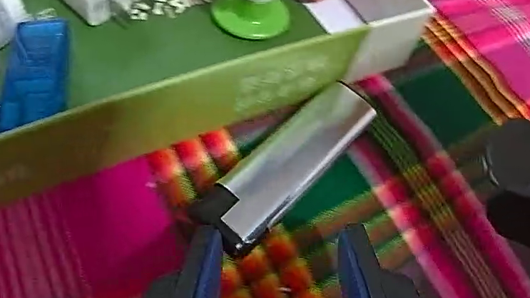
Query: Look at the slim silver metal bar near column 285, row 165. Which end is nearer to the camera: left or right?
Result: left
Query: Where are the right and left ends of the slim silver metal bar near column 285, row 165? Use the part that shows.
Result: column 358, row 91 and column 212, row 237
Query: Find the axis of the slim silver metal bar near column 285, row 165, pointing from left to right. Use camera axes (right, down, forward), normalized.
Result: (0.64, -0.59, 0.49)
